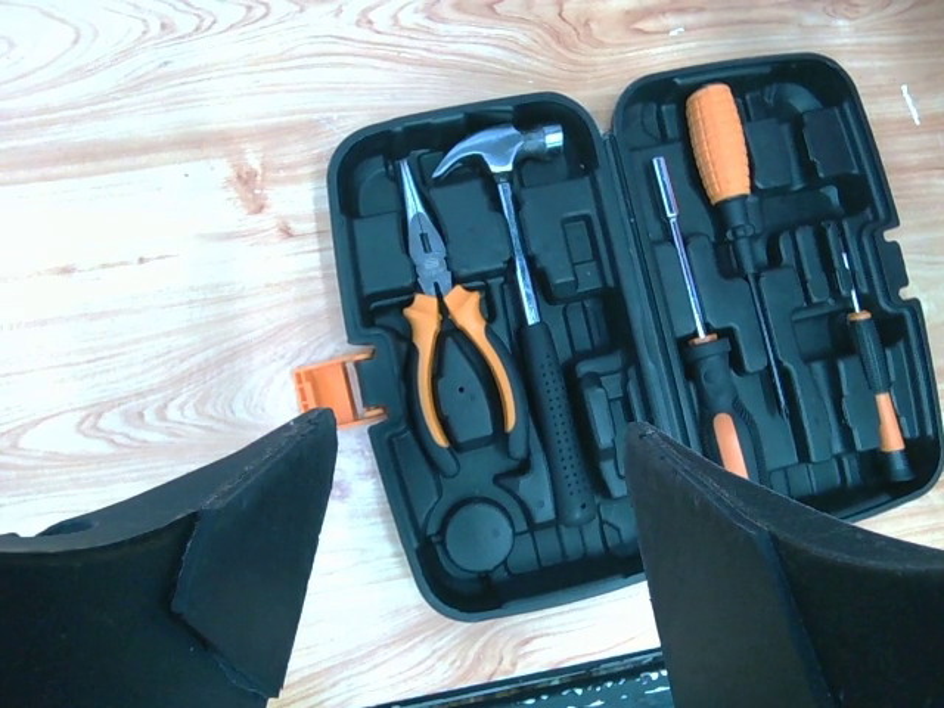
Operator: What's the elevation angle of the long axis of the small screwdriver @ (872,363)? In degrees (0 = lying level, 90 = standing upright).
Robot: 2°.
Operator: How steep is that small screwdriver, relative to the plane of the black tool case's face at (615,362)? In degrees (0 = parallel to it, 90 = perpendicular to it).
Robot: 3°.
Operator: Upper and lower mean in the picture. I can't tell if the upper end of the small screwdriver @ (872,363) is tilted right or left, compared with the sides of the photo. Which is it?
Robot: Left.
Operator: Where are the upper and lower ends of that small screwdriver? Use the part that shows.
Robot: (842,250) and (904,481)
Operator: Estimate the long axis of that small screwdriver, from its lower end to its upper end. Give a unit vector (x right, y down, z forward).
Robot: x=-0.21, y=-0.97, z=0.08
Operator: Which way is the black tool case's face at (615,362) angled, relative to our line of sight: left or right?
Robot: Right.
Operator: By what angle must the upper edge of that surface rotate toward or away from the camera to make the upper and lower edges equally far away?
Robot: Turn it 2° toward the camera.
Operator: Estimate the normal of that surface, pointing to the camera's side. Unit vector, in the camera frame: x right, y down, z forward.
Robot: x=0.08, y=-0.04, z=-1.00
